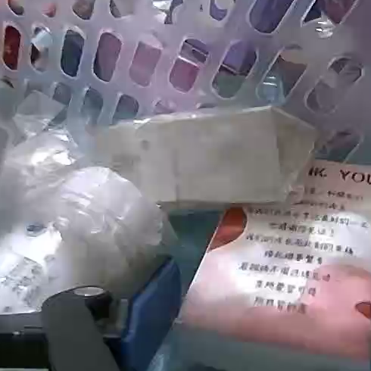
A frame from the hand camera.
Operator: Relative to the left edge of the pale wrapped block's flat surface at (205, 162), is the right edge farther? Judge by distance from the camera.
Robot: no
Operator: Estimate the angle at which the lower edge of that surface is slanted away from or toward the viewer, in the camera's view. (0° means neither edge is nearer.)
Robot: toward the viewer by 3°
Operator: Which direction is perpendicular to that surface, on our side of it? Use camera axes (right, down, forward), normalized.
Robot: x=-0.40, y=-0.02, z=-0.92
